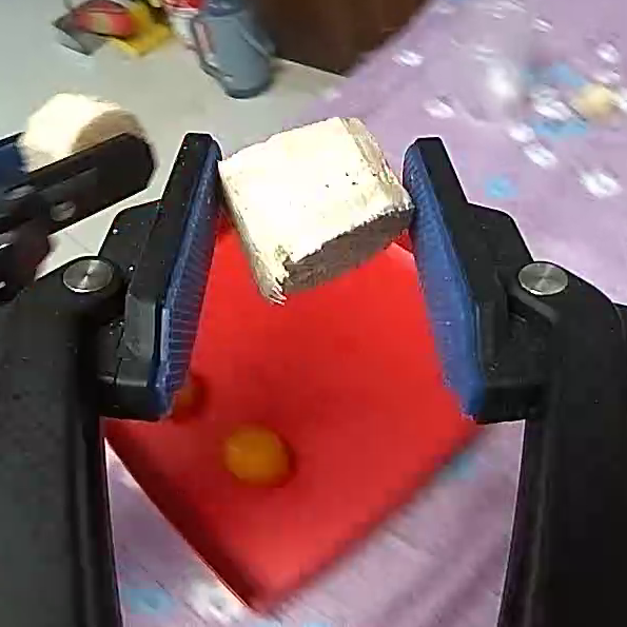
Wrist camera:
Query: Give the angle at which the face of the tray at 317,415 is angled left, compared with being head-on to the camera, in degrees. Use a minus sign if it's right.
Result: 8
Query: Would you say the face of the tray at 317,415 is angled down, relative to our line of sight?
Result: No
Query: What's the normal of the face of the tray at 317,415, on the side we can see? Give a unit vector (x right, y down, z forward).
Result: x=-0.14, y=-0.53, z=-0.83
